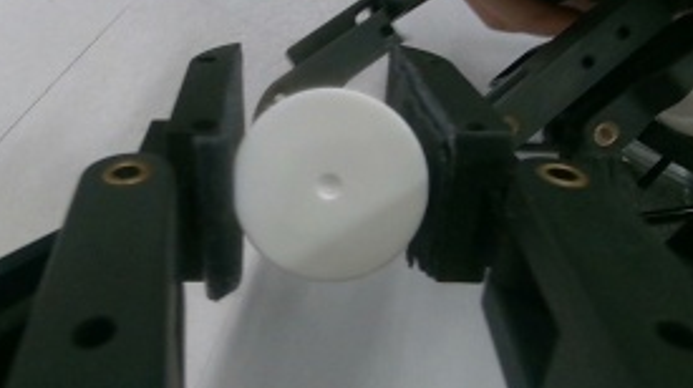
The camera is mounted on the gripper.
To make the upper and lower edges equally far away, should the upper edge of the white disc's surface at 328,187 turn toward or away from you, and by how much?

Turn it 7 degrees away from me.

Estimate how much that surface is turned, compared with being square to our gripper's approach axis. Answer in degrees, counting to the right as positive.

-3

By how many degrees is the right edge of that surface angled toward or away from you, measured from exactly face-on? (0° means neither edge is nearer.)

3 degrees away.

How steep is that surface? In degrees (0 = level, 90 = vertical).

43 degrees.

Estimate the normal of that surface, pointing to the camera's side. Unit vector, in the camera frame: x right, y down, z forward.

[0.08, 0.14, -0.99]

